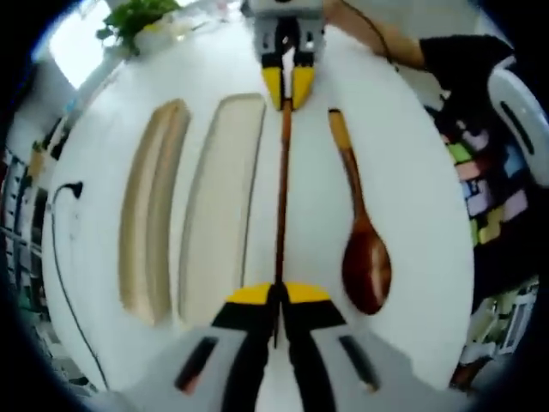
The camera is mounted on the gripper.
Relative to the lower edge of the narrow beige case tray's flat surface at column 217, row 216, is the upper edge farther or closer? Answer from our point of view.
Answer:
farther
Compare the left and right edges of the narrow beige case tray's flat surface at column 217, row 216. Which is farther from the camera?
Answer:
the left edge
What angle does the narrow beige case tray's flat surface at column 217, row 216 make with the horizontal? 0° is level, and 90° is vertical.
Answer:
0°
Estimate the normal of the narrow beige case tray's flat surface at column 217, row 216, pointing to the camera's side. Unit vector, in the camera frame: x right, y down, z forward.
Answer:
[-0.10, -0.29, -0.95]
